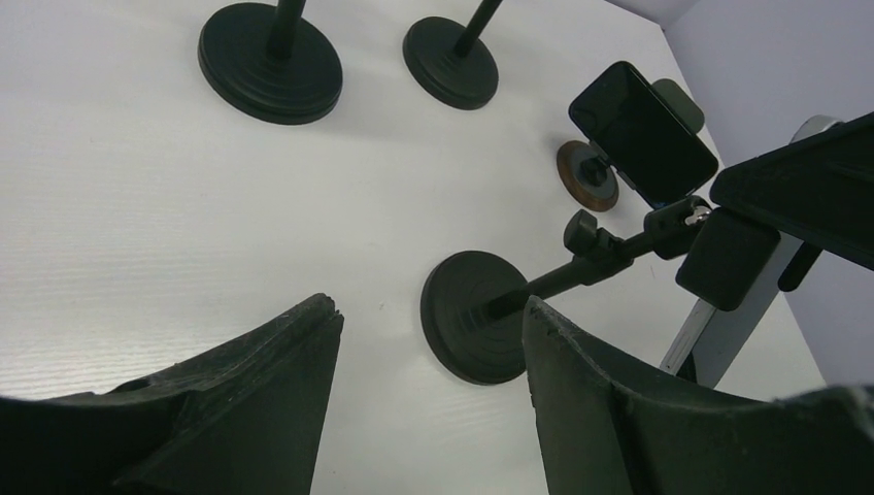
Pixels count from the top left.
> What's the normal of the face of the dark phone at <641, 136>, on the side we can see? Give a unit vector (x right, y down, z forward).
x=-0.23, y=0.25, z=-0.94
